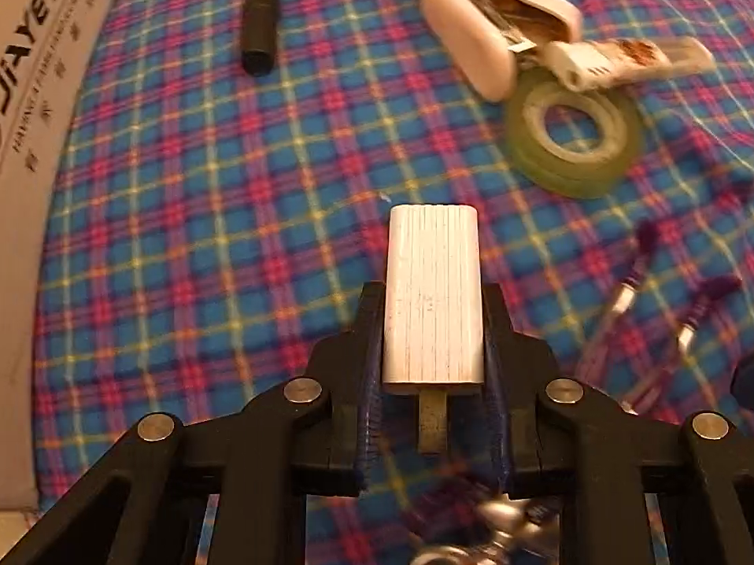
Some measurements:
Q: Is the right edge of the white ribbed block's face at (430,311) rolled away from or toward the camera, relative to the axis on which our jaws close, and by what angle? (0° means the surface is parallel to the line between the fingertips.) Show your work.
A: Normal (right, down, forward): (-0.07, -0.30, -0.95)
Line between the fingertips: (1.00, 0.01, -0.09)
Result: 0°.
